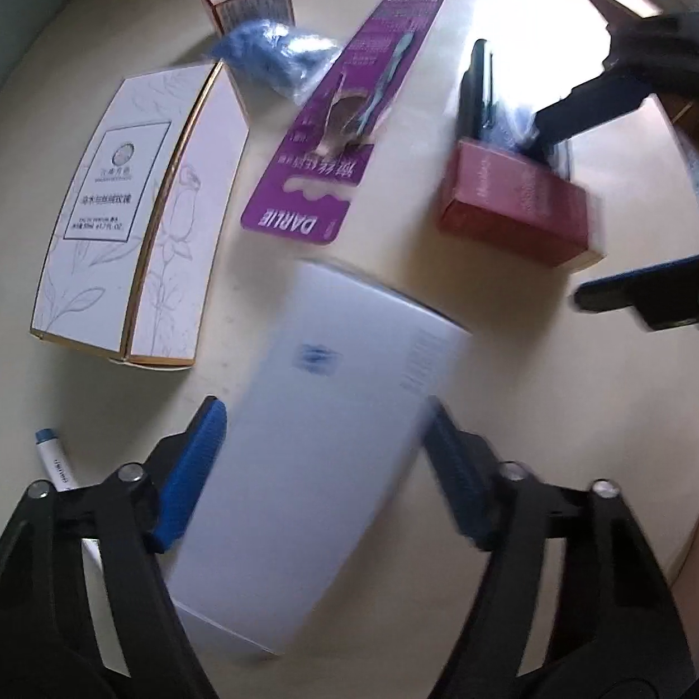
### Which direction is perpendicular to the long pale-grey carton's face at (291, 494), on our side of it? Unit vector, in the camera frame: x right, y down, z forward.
(0.01, -0.05, -1.00)

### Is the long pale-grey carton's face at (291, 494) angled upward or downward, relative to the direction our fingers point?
upward

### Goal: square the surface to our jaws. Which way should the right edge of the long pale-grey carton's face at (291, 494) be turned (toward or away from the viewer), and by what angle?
turn it away from the viewer by 5°

